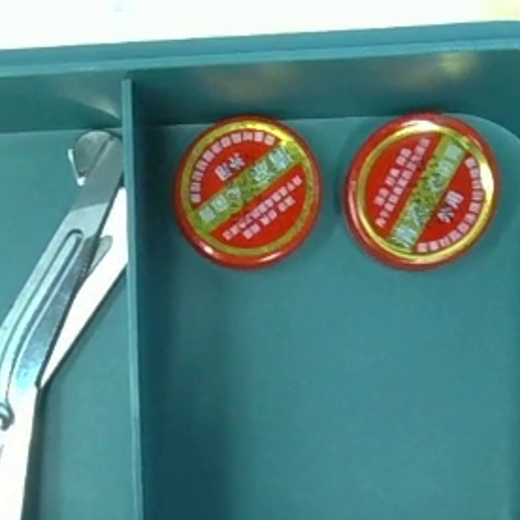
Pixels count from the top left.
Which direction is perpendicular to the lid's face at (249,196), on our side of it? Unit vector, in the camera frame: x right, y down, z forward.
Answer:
x=-0.02, y=-0.10, z=-1.00
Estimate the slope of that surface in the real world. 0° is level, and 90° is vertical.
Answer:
3 degrees
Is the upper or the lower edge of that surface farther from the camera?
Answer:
upper
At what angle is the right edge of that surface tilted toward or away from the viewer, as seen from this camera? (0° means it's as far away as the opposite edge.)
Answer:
toward by 2 degrees
